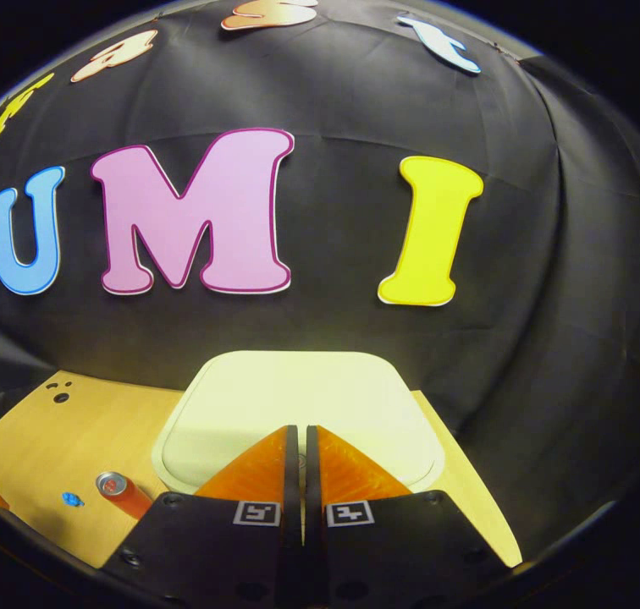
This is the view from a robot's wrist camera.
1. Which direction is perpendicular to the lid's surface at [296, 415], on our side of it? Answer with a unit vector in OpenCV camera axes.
[0.06, -0.96, -0.28]
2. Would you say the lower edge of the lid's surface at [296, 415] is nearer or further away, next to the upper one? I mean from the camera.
nearer
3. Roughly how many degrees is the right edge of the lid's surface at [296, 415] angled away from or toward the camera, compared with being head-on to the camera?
3° away
